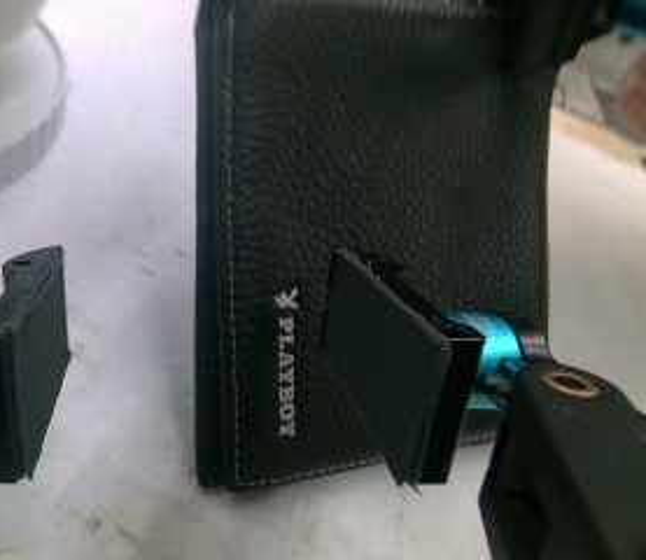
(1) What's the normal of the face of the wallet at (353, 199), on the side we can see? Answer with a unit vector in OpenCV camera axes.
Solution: x=0.57, y=0.05, z=-0.82
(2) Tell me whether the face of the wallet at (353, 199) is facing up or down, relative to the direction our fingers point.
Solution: up
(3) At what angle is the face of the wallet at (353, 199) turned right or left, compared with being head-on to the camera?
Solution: 38° right
